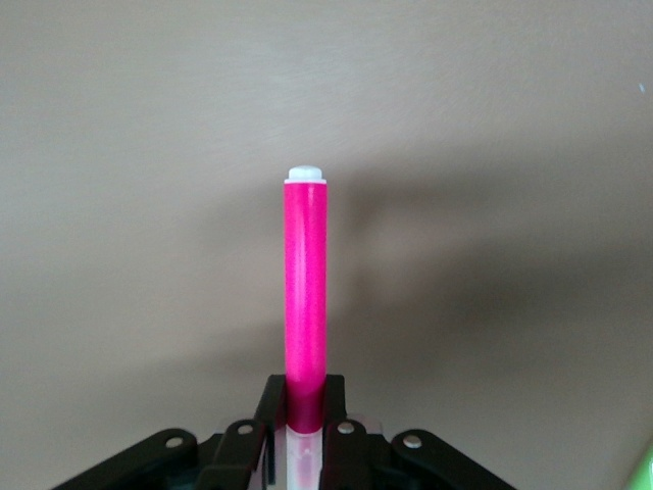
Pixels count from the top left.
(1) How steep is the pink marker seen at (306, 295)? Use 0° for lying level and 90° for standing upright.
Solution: 8 degrees
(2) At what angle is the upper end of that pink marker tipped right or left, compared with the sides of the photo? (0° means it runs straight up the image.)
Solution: 0 degrees
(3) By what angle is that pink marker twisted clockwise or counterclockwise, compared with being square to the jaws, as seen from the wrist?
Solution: Clockwise by 2 degrees
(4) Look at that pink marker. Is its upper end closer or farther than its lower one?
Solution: Closer
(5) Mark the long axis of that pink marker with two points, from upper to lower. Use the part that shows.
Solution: (306, 166) and (306, 433)
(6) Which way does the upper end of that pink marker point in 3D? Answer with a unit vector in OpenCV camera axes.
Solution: (0.01, -0.99, -0.15)
